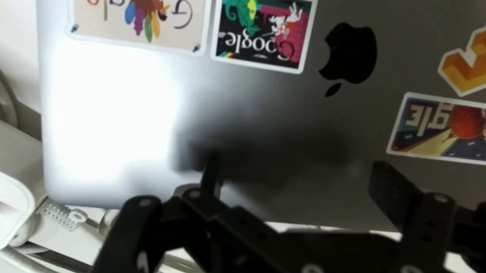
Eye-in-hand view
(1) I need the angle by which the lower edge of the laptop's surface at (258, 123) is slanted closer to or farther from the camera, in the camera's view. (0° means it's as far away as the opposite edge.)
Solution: farther from the camera by 18 degrees
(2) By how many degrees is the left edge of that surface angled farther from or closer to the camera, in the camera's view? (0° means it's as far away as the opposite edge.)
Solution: closer to the camera by 6 degrees
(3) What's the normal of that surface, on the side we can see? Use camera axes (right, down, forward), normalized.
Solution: [0.05, 0.35, -0.94]
